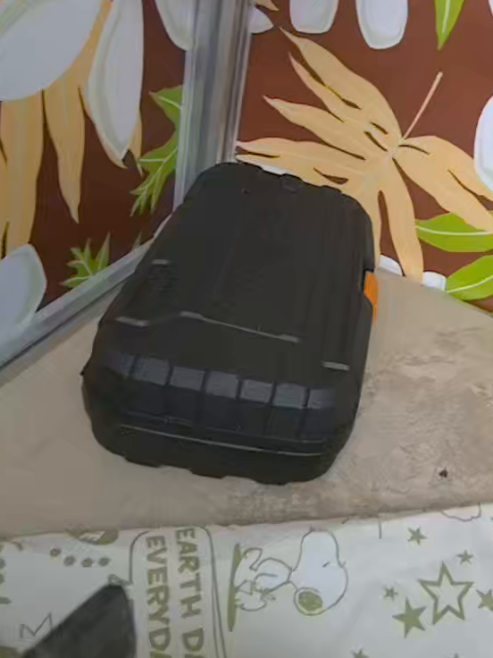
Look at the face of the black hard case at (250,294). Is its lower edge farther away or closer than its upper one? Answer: closer
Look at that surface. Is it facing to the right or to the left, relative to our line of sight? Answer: to the right
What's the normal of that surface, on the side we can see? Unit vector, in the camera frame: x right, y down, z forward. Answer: x=0.13, y=-0.77, z=-0.63
